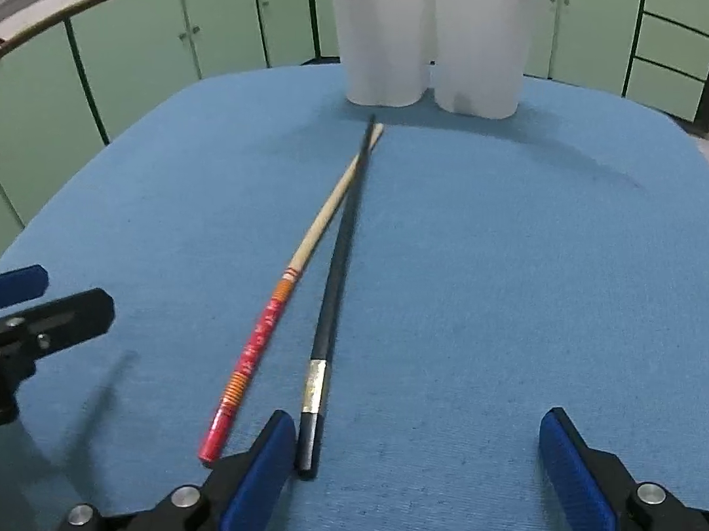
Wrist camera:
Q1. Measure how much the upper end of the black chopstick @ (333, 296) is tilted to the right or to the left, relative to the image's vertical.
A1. 11° to the right

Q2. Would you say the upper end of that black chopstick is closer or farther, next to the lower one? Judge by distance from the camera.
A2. farther

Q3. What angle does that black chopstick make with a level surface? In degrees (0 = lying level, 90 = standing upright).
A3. 0°

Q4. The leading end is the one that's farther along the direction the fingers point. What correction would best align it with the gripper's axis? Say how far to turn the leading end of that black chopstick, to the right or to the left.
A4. turn it 1° to the left

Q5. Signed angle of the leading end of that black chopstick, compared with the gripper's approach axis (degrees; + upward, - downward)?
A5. 36

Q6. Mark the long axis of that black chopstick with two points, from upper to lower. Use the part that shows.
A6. (374, 115) and (303, 478)

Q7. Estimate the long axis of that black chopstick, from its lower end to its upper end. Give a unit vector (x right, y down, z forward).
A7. (0.12, -0.70, 0.70)

